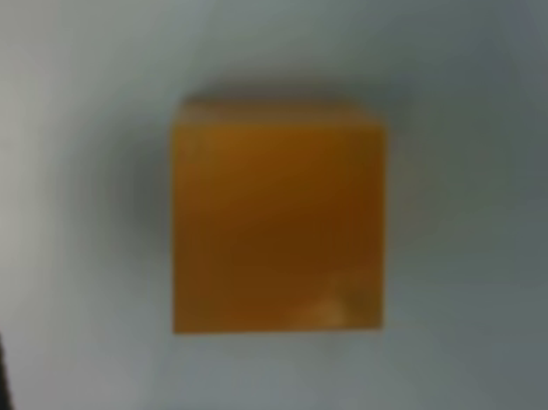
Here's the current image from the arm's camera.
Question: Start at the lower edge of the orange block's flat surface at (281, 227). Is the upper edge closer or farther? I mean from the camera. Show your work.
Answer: Normal (right, down, forward): [0.06, 0.18, -0.98]
Result: closer

